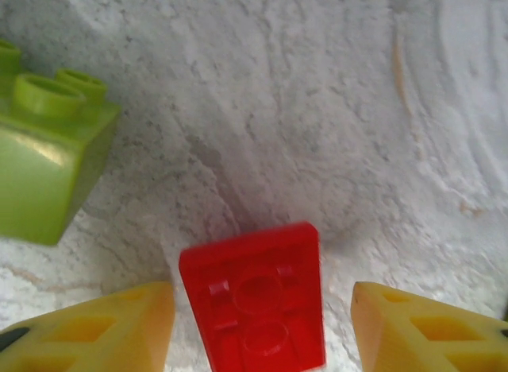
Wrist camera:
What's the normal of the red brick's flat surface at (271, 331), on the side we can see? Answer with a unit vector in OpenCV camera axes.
[0.19, 0.38, -0.91]
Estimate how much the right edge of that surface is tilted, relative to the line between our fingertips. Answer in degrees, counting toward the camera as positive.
-12
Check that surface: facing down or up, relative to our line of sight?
down
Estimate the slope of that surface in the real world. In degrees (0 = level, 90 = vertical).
2 deg
